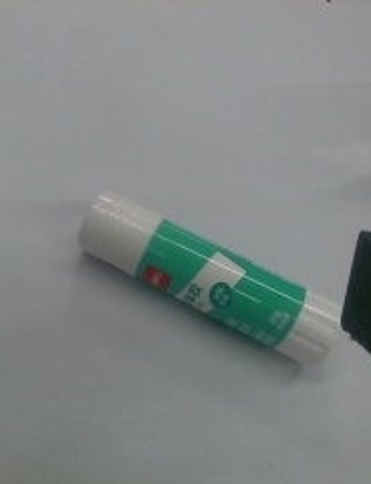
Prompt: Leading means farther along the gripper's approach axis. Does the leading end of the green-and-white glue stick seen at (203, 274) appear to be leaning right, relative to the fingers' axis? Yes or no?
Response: No.

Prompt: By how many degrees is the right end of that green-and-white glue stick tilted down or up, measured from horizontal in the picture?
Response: Down by 28 deg.

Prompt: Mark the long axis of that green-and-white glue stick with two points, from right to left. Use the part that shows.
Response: (336, 344) and (88, 213)

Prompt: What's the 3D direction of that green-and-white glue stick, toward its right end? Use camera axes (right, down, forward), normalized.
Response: [0.89, 0.46, -0.05]

